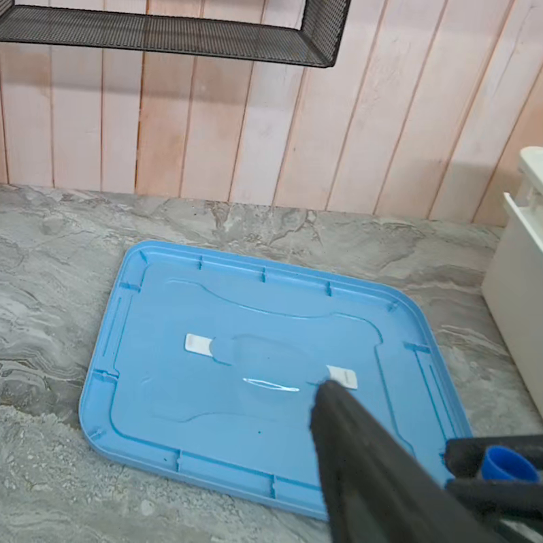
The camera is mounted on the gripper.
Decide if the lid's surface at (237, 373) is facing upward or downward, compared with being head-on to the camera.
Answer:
Up.
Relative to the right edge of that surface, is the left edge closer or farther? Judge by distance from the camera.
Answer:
Closer.
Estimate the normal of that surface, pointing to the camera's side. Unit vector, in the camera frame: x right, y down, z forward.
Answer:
[0.22, -0.71, -0.66]
